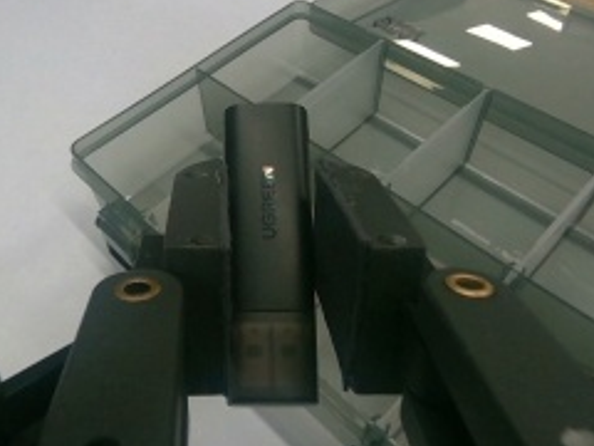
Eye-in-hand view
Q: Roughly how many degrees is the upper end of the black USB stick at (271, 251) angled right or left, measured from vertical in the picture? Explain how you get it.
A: Ends: upper (264, 106); lower (279, 402)
Result: 3° left.
